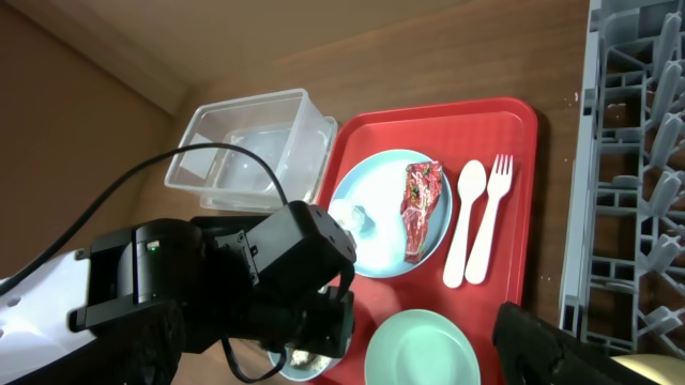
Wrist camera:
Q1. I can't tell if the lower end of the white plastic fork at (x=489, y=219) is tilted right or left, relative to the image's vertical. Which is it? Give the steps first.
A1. Ends: lower (x=473, y=284); upper (x=505, y=154)
Result: left

